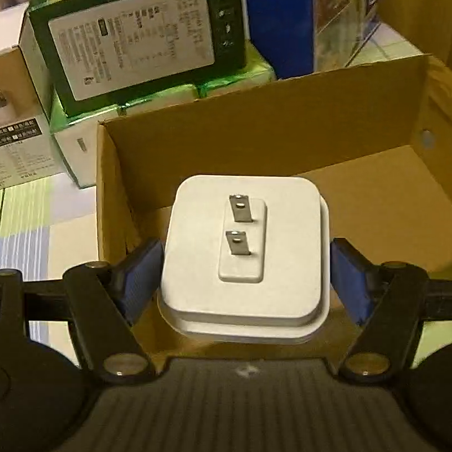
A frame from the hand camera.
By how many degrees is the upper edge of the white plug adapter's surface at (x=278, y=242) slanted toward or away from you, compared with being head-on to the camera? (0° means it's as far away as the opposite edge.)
Away by 28°.

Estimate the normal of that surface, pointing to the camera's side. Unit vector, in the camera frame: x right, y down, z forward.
[-0.08, -0.50, -0.86]

